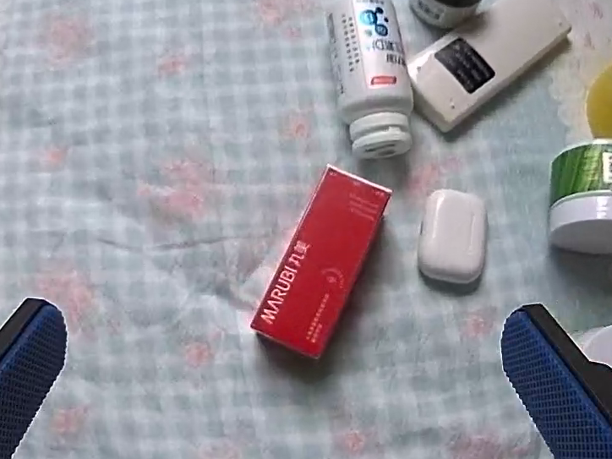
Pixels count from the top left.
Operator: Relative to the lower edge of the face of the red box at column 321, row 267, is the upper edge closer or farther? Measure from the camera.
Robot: farther
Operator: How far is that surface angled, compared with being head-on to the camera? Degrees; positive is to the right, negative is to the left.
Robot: 4
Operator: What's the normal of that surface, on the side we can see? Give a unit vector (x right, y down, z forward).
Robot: [0.04, -0.24, -0.97]
